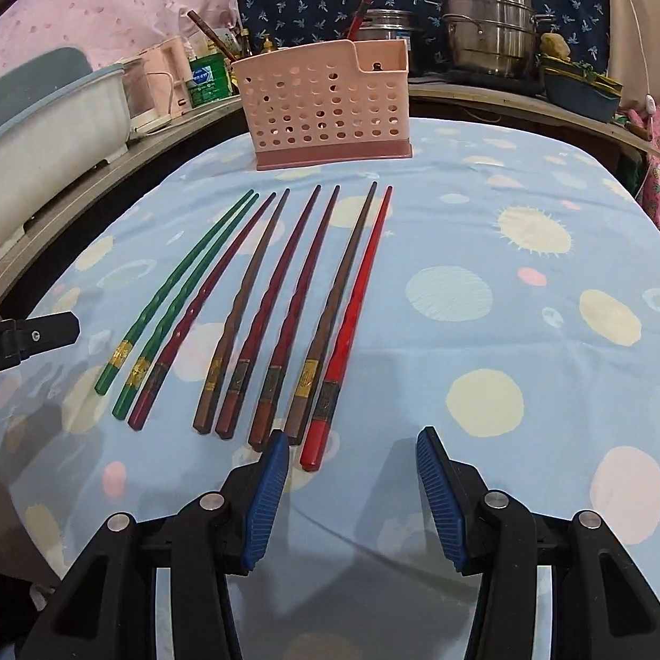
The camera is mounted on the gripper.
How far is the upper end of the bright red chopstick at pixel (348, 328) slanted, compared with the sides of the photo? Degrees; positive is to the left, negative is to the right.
-16
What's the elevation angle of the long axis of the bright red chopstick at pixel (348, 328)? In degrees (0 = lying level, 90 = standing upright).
1°
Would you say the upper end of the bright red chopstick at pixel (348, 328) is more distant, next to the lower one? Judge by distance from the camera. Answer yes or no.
yes
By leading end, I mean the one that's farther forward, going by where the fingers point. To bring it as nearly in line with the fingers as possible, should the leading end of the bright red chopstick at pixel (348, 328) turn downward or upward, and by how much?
turn it down by 39°
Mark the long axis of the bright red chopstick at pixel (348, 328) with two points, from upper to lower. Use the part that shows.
(390, 186) and (307, 471)
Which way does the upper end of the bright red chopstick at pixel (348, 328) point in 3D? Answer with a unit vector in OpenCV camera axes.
[0.25, -0.74, 0.62]
